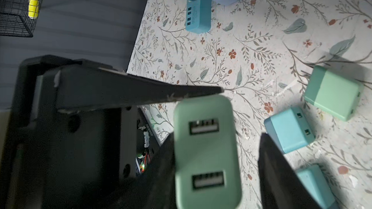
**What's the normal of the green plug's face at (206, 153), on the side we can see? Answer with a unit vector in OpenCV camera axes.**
[-0.14, 0.04, -0.99]

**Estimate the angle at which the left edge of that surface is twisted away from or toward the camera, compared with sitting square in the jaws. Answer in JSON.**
{"direction": "toward", "degrees": 1}

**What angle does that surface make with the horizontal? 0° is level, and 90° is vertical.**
47°.

